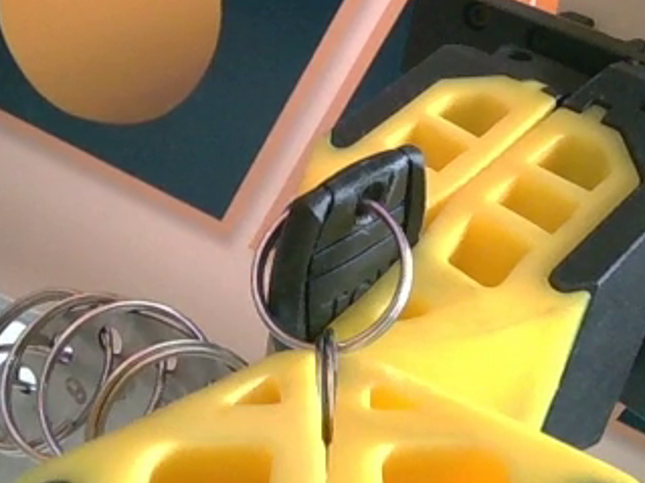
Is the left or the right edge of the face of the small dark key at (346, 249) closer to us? left
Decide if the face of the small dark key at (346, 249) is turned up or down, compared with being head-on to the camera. down
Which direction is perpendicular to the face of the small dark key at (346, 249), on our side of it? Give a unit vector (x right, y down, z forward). [0.70, 0.43, -0.57]
